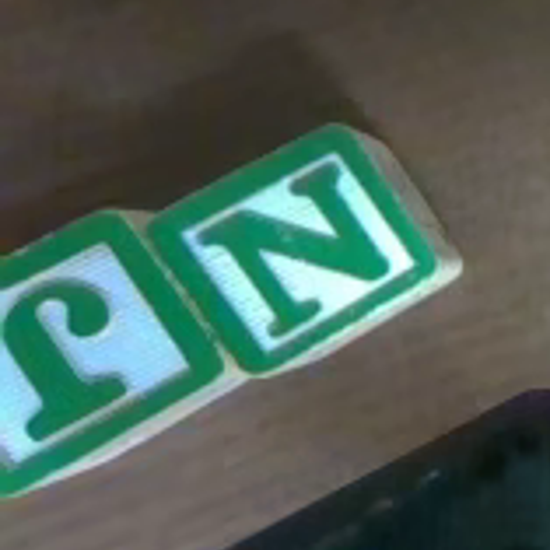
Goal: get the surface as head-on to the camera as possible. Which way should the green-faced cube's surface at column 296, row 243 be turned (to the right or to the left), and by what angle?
Turn it 14 degrees right
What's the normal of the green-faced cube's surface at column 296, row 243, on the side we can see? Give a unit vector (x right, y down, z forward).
[-0.24, 0.00, -0.97]
